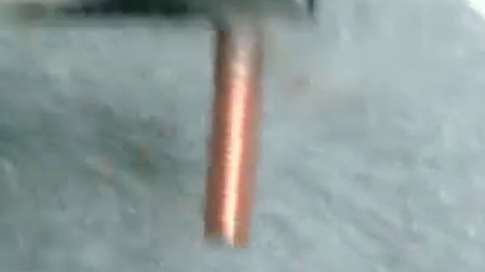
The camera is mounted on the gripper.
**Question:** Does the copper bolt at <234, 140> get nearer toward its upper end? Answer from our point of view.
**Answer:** no

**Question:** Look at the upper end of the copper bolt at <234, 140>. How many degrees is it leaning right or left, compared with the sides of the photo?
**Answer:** right by 5 deg

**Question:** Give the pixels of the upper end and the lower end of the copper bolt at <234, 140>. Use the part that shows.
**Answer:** <243, 26> and <225, 245>

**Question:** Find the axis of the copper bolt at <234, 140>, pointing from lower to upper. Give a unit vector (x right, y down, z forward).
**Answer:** [0.09, -0.98, 0.19]

